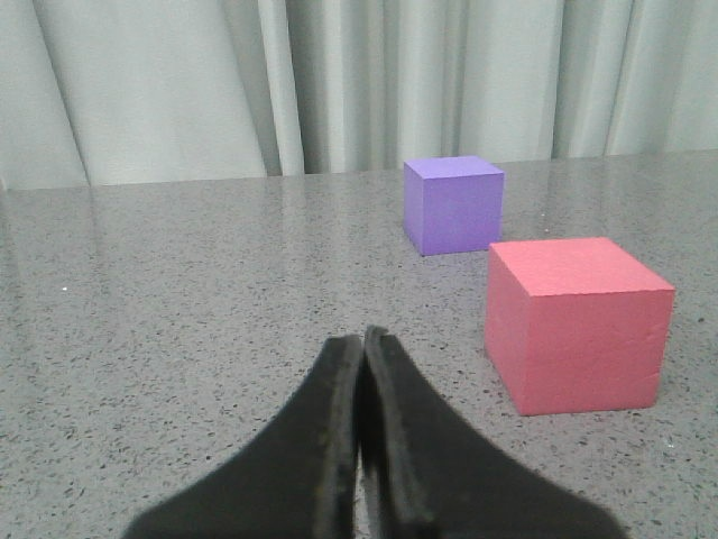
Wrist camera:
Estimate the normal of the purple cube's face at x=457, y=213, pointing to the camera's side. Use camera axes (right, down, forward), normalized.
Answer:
x=0.15, y=0.41, z=-0.90
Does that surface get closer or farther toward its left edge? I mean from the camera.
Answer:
closer
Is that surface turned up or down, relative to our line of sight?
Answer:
down
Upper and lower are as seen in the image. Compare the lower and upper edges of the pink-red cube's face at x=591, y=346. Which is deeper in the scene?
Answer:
lower
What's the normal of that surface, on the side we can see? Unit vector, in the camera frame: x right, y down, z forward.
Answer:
x=0.03, y=0.41, z=-0.91
